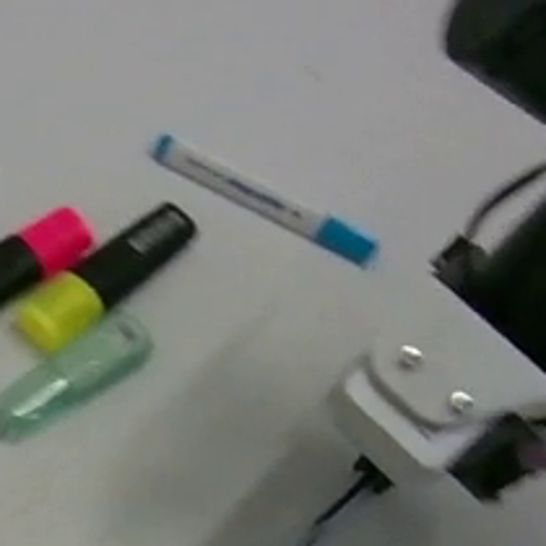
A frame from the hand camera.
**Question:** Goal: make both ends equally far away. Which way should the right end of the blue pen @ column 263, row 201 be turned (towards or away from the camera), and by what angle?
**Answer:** Turn it 2° away from the camera

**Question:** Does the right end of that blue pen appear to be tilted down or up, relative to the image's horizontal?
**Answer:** Down

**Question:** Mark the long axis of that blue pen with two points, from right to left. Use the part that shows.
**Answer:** column 374, row 256 and column 153, row 146

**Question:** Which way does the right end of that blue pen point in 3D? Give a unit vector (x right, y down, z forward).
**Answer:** x=0.88, y=0.47, z=0.00

